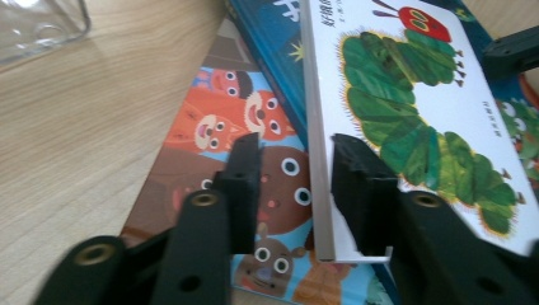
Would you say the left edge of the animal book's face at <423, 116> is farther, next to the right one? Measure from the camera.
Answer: no
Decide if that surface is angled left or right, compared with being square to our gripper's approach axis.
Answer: right
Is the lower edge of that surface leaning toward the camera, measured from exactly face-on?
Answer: yes
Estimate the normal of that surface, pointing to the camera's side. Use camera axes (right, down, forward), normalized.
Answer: x=0.29, y=-0.39, z=-0.87
